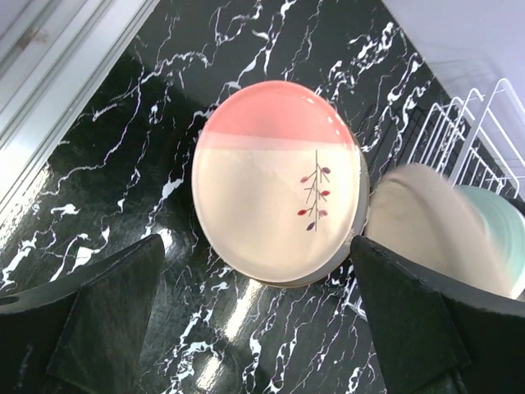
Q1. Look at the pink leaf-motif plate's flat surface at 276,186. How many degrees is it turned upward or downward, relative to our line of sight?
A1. Downward by 1°.

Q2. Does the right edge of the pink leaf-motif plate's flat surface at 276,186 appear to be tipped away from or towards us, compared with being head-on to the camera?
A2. Away from us.

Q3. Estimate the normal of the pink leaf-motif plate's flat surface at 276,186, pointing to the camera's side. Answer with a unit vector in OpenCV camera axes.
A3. [0.50, 0.04, -0.86]

